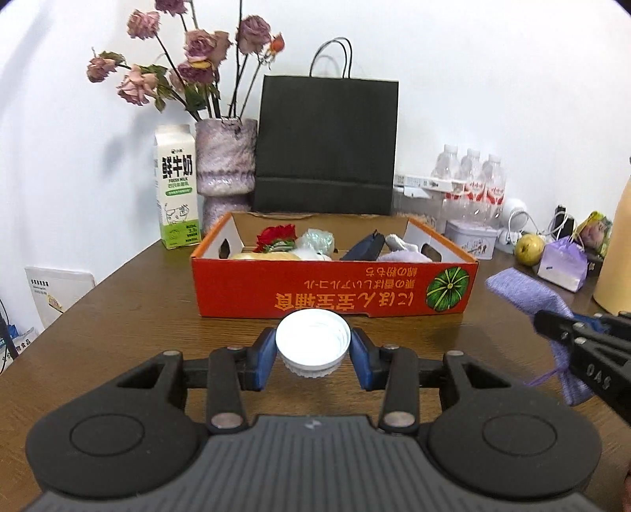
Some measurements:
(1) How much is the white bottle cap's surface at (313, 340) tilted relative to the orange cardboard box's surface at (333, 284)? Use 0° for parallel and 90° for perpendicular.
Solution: 78 deg
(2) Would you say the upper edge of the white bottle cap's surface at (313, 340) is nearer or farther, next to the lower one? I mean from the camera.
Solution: Farther
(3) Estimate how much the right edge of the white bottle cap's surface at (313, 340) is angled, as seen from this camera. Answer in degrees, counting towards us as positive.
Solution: 2
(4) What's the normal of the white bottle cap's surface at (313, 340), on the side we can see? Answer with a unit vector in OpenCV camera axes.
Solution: x=-0.02, y=-0.81, z=-0.58
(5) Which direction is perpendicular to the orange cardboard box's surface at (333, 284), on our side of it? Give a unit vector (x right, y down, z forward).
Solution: x=0.09, y=0.39, z=-0.92
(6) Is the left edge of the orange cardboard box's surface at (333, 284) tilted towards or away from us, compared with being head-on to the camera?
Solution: Towards us
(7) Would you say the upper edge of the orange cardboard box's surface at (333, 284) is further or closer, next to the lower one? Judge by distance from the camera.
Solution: Closer
